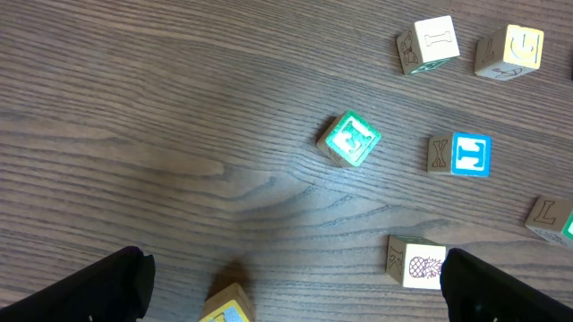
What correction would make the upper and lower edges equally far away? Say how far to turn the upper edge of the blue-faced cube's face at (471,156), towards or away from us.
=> turn it towards us by 5 deg
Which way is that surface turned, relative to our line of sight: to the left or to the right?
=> right
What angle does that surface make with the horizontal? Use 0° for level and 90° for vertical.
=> 1 deg
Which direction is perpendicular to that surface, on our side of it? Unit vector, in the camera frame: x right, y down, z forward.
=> x=0.09, y=-0.05, z=-0.99
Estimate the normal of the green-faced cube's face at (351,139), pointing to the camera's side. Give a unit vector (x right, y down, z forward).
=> x=0.06, y=-0.03, z=-1.00
